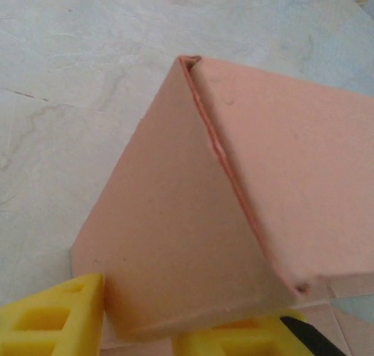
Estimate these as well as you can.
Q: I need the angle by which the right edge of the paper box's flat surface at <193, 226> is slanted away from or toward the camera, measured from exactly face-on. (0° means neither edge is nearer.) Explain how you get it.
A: Normal (right, down, forward): (-0.79, -0.03, -0.61)
Result: 51° toward
